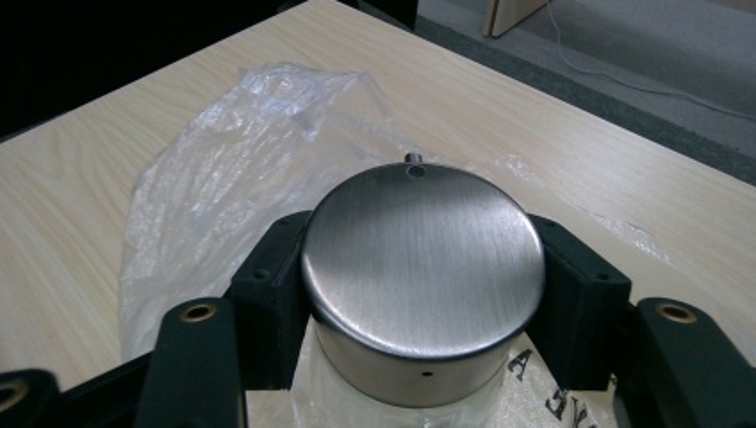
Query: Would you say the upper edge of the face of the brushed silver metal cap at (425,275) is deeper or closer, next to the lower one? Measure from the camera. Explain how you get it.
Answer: Normal (right, down, forward): (0.03, -0.62, -0.78)
Result: Deeper.
